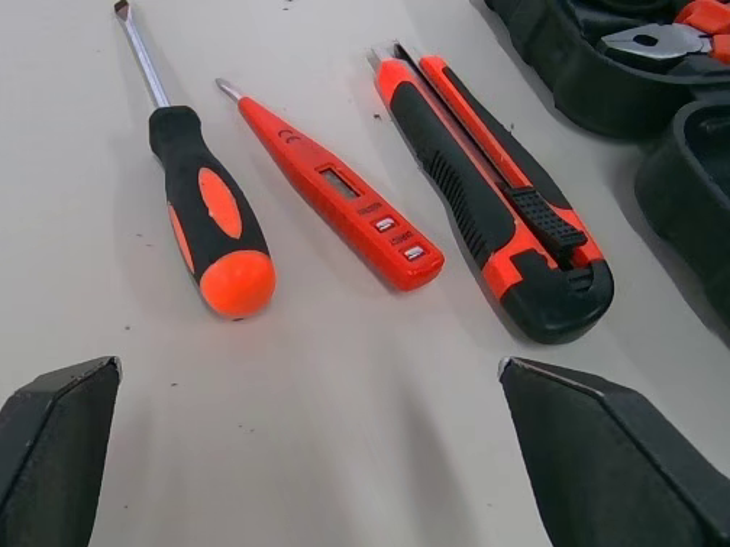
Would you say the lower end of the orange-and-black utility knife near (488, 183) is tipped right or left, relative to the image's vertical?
right
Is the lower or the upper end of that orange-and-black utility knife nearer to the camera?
lower
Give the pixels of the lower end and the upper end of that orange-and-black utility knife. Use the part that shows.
(590, 328) and (384, 39)
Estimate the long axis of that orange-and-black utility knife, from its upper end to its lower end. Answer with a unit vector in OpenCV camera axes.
(0.36, 0.74, -0.56)
